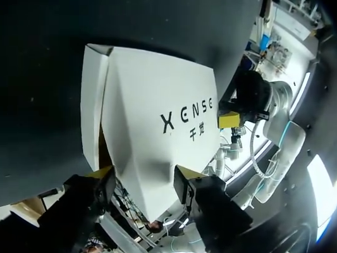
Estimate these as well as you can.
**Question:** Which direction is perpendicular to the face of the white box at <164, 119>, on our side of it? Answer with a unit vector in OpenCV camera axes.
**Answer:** [0.79, 0.07, -0.61]

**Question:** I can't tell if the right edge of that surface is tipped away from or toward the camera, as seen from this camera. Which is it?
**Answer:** away

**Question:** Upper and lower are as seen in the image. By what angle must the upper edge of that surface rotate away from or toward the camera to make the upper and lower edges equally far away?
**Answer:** turn it 3 deg away from the camera

